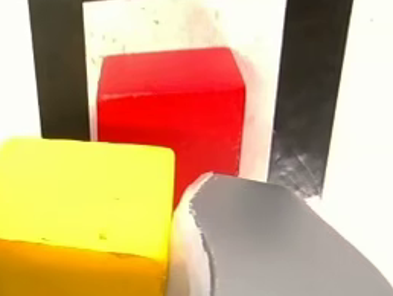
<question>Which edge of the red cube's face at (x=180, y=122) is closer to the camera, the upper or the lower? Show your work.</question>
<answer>Normal (right, down, forward): [0.09, 0.40, -0.91]
Result: the upper edge</answer>
